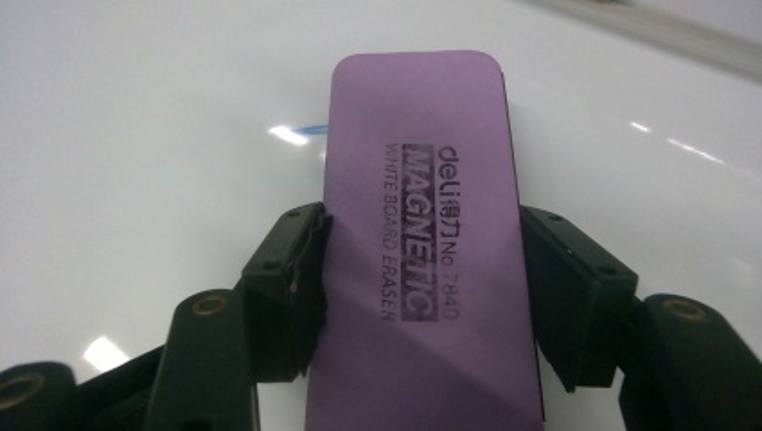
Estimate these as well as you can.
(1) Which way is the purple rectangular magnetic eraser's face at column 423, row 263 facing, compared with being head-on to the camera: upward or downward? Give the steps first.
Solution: Normal (right, down, forward): (-0.07, -0.27, -0.96)
Result: Up
